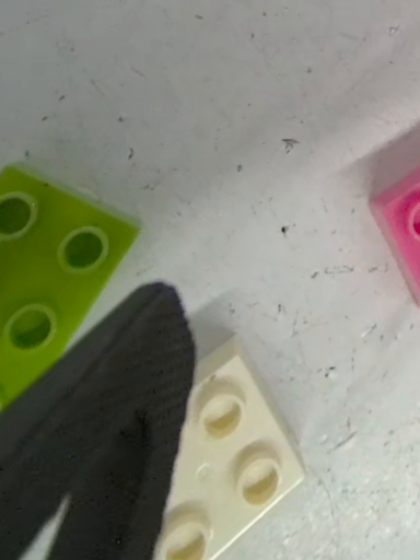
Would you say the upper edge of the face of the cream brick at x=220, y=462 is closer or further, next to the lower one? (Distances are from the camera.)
closer
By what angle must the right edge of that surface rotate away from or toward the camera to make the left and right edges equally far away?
turn it toward the camera by 6°
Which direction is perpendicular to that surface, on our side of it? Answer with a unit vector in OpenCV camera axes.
(0.06, 0.15, -0.99)
